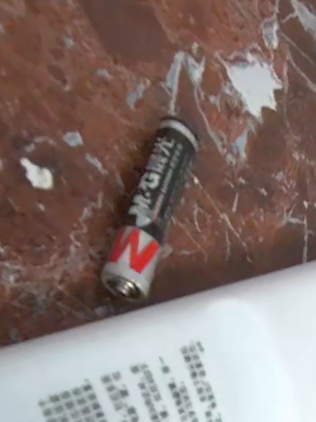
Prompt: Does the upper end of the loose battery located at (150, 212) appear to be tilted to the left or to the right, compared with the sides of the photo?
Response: right

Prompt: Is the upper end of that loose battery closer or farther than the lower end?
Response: farther

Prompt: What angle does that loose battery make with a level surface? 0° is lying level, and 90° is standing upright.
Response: 0 degrees

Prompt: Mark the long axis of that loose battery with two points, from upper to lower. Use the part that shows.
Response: (181, 121) and (121, 297)

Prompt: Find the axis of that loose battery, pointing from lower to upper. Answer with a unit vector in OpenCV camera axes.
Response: [0.33, -0.77, 0.55]

